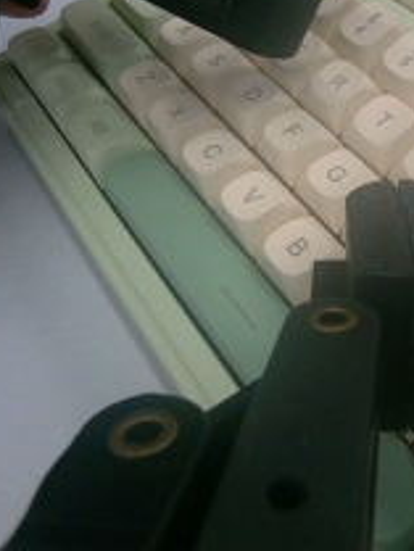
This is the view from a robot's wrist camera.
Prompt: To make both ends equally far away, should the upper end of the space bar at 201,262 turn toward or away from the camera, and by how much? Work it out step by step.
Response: Ends: upper 120,158; lower 279,360
Axis, lower to upper (right, down, forward): x=-0.50, y=-0.65, z=0.57
Result: Turn it toward the camera by 38°

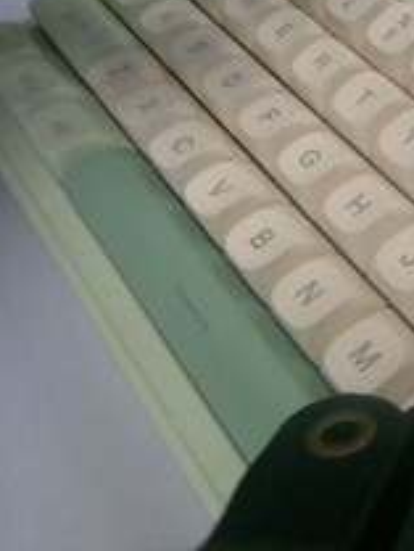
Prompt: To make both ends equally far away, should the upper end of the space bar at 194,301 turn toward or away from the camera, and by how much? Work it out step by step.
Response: Ends: upper 88,155; lower 289,431
Axis, lower to upper (right, down, forward): x=-0.41, y=-0.62, z=0.67
Result: Turn it toward the camera by 44°

